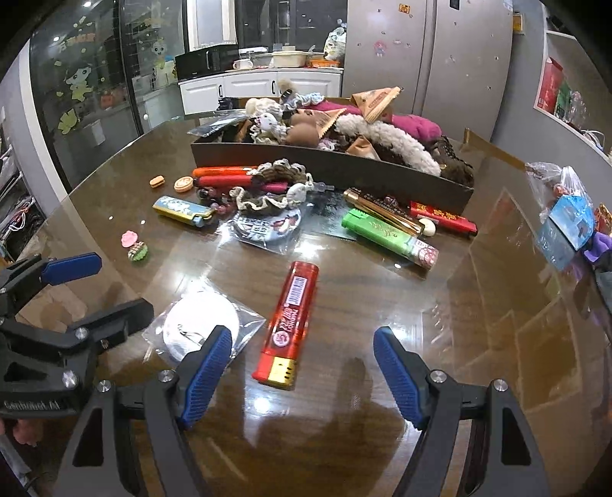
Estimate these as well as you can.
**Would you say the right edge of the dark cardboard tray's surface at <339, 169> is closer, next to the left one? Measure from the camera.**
yes

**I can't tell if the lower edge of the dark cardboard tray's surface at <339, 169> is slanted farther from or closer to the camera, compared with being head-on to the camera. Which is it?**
farther

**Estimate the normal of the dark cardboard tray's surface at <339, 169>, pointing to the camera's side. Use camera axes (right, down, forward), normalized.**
x=-0.28, y=0.66, z=-0.70

